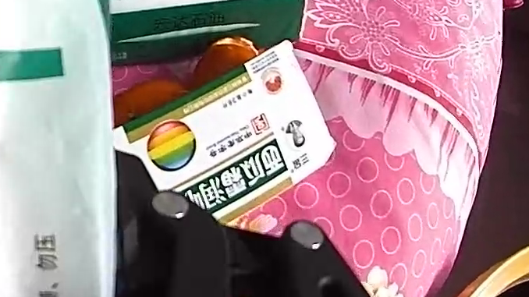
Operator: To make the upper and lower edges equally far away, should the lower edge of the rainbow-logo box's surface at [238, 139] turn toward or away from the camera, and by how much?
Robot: turn it 1 degree toward the camera
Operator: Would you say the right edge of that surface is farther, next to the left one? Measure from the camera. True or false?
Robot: true
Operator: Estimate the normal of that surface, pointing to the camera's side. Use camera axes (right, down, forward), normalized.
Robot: x=0.41, y=0.03, z=-0.91
